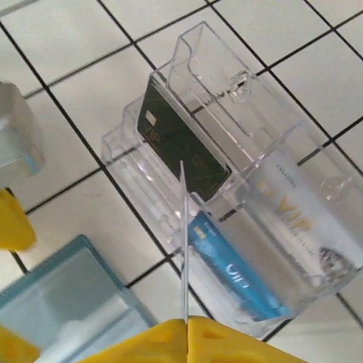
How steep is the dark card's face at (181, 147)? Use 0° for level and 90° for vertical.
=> 72°
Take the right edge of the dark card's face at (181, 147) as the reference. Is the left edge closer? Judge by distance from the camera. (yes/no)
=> No
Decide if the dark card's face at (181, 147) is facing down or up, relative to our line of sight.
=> Down
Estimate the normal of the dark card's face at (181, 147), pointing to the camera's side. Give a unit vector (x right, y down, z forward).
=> [-0.72, 0.40, -0.57]
